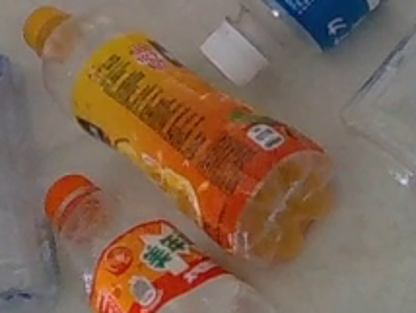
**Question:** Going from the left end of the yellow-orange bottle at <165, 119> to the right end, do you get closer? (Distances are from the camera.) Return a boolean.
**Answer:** true

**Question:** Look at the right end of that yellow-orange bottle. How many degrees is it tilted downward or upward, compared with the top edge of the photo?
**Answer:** down by 38°

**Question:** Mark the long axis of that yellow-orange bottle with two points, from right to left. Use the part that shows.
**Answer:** <310, 234> and <31, 14>

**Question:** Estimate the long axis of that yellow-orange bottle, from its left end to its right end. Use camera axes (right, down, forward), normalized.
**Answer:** [0.65, 0.50, -0.58]

